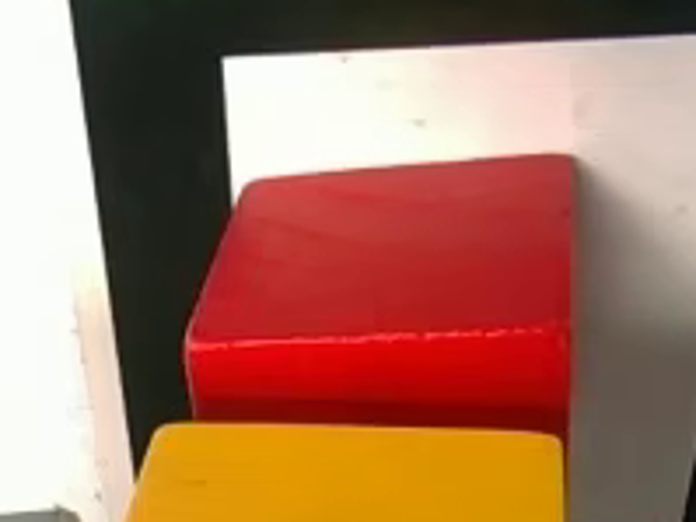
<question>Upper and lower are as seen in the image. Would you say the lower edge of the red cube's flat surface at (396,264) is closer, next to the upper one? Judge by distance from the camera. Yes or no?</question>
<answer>yes</answer>
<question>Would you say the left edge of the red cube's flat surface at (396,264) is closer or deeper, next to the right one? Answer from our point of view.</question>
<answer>deeper</answer>
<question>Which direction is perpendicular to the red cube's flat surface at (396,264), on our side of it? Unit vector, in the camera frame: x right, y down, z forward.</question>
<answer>x=-0.10, y=-0.89, z=-0.44</answer>
